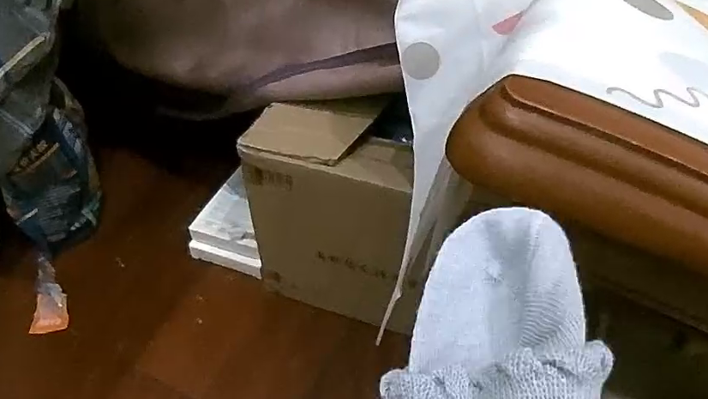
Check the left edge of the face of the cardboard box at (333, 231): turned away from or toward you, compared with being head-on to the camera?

Away.

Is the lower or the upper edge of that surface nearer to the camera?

Upper.

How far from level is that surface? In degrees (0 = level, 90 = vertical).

89°.

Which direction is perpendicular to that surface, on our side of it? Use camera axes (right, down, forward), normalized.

[-0.41, 0.62, -0.67]

